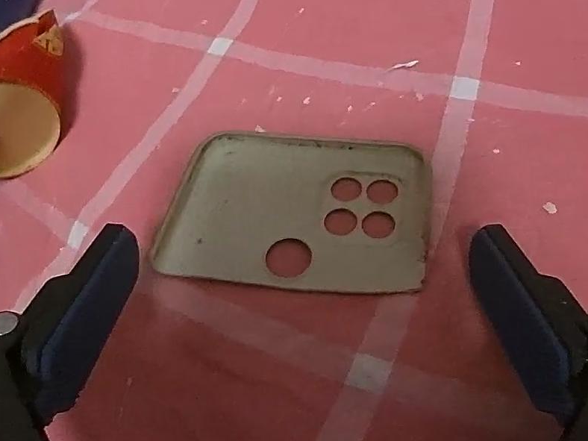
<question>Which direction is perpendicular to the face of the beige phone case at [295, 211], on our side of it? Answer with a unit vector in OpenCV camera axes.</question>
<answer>(-0.17, -0.49, -0.85)</answer>
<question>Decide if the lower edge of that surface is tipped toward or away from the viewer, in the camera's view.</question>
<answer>toward</answer>
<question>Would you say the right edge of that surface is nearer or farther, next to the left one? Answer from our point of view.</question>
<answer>nearer</answer>
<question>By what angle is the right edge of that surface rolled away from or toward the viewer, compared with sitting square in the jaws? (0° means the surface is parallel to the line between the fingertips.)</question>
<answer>10° toward</answer>
